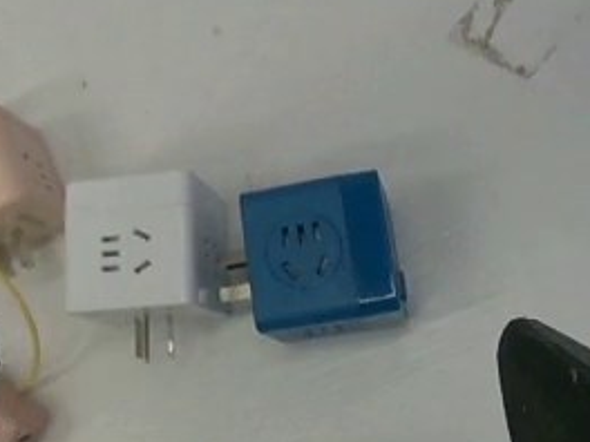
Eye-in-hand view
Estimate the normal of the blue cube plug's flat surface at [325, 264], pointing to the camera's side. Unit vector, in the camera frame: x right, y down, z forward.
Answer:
[-0.17, -0.15, -0.97]
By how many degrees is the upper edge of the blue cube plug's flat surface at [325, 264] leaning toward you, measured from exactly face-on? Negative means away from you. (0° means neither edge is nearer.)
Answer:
-6
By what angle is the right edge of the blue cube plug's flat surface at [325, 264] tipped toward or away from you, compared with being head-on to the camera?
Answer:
Toward me by 8°
